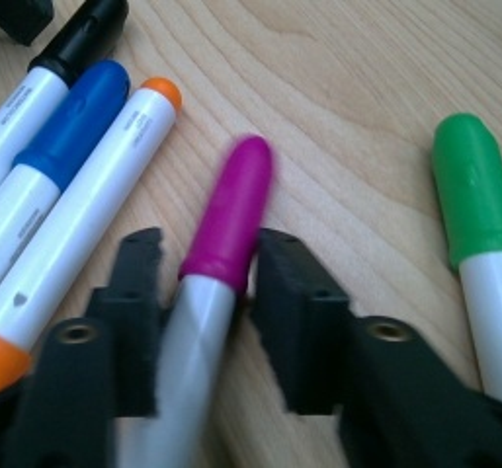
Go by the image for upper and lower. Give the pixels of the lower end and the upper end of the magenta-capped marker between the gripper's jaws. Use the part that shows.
(210, 285) and (257, 136)
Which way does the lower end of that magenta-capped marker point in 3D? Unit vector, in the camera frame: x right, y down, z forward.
[-0.22, 0.80, -0.55]
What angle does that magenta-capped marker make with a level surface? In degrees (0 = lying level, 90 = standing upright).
4 deg
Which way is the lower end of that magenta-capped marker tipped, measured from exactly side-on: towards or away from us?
towards
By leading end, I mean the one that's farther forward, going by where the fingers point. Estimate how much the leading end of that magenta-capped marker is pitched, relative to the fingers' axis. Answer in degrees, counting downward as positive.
-40
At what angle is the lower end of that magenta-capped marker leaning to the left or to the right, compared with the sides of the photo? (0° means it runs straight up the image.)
left by 18 deg
